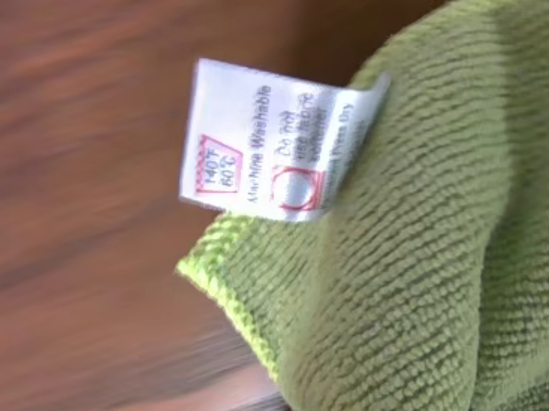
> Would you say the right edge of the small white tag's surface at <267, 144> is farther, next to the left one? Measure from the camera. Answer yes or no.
no
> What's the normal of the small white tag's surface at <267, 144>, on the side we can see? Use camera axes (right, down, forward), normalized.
[-0.45, 0.09, -0.89]
